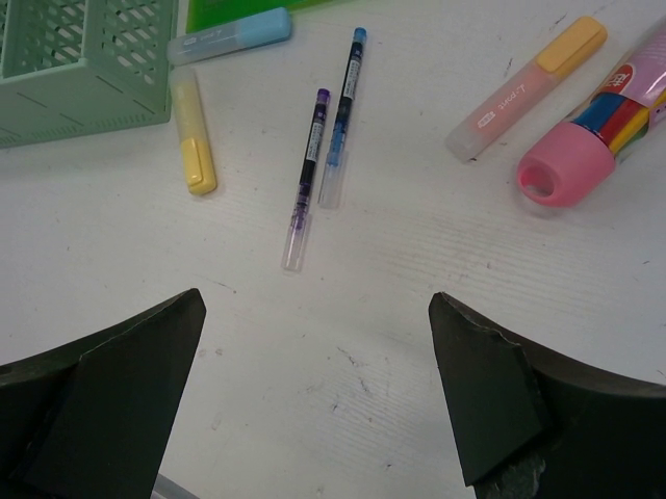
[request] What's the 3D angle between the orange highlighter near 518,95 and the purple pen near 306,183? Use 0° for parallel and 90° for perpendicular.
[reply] 40 degrees.
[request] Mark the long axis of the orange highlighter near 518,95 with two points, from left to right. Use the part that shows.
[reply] 452,152 and 600,23
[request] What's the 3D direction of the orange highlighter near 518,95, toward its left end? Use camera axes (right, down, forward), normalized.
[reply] x=-0.74, y=0.65, z=0.19
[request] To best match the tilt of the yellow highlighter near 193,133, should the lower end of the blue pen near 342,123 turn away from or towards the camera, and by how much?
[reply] Turn it towards the camera by 11 degrees.
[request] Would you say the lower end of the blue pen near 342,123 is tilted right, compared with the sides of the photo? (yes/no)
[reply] No.
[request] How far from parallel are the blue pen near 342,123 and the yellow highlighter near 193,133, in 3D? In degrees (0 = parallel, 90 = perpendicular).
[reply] 29 degrees.
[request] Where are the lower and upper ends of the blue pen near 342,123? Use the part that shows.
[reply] 325,208 and 361,28
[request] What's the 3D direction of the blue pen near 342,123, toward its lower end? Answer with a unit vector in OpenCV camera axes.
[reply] x=-0.19, y=0.98, z=-0.07
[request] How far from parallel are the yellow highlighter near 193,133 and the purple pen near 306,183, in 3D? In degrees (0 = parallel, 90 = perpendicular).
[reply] 29 degrees.
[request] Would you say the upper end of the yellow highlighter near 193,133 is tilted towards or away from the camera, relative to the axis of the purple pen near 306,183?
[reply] Away.
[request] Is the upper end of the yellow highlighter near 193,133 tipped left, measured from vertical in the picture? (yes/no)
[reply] Yes.
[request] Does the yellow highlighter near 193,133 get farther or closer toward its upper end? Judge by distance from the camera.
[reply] Farther.
